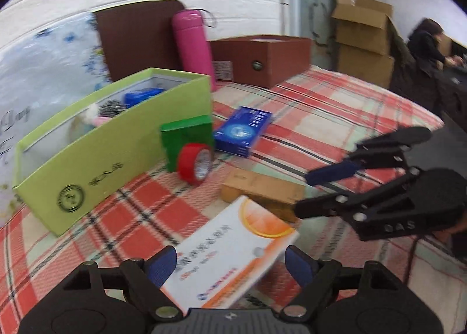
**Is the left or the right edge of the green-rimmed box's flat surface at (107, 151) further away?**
Right

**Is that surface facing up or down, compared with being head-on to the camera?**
Down

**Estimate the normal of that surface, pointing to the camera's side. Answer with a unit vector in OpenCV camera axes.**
(0.76, 0.43, -0.50)

